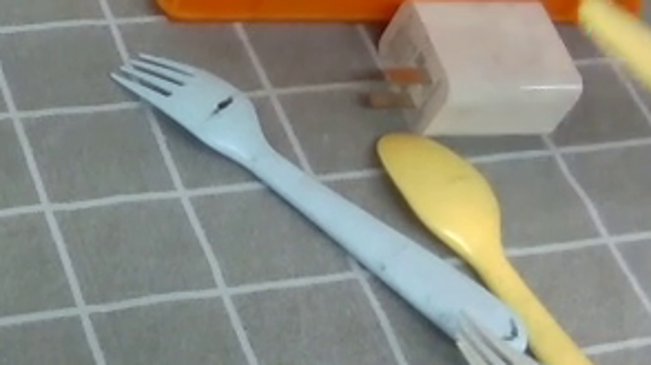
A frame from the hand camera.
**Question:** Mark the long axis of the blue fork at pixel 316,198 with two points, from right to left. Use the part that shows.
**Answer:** 515,357 and 132,50

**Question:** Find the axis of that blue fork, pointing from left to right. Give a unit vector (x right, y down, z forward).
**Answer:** [0.76, 0.64, -0.13]

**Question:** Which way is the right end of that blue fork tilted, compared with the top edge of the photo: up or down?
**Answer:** down

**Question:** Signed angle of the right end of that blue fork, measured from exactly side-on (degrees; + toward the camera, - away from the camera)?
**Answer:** 8

